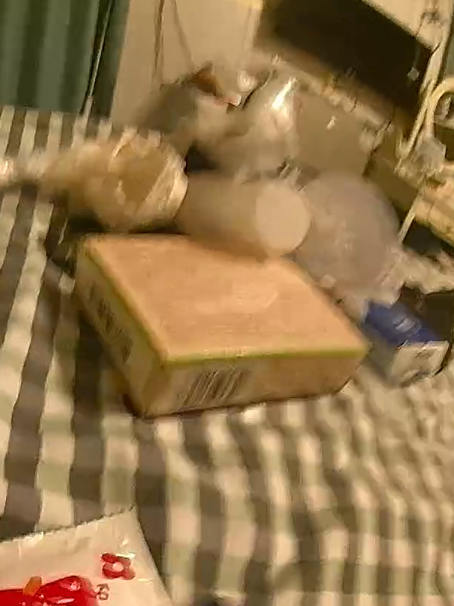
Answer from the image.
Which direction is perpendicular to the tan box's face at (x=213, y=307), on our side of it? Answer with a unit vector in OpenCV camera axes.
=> x=0.37, y=-0.78, z=-0.51
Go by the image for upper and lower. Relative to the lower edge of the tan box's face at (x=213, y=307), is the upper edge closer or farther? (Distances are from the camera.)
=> farther
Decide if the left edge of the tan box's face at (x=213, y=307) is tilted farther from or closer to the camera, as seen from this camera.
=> closer
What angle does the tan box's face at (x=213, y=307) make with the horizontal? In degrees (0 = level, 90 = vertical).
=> 4°
